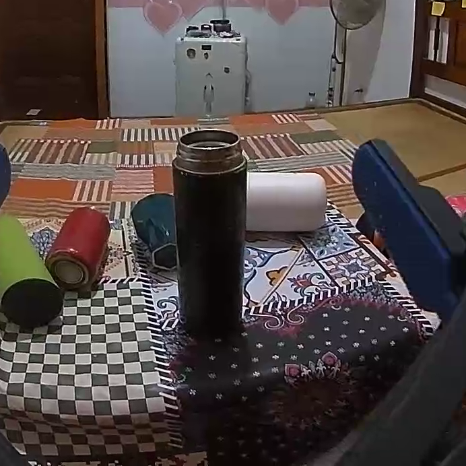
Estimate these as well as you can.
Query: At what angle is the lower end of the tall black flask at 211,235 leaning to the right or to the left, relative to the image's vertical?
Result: To the right by 1°.
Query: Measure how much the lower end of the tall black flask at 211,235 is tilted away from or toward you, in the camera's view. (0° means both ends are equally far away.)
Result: Away from me by 33°.
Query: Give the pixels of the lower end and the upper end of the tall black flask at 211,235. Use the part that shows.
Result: 212,340 and 208,128
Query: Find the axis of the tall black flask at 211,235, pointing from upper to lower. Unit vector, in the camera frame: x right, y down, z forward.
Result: (0.01, 0.86, 0.51)
